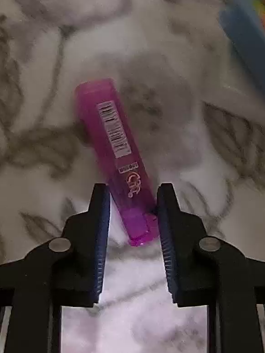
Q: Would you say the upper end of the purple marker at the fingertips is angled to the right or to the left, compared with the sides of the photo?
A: Left
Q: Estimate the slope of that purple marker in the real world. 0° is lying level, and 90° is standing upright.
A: 4°
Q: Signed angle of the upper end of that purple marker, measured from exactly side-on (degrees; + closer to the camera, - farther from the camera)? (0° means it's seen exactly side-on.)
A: 3
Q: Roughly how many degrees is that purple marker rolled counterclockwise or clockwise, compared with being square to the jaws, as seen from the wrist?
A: 20° CCW
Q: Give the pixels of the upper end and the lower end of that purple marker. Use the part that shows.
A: (94, 79) and (149, 243)
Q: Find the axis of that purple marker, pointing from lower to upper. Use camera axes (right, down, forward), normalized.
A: x=-0.32, y=-0.94, z=-0.11
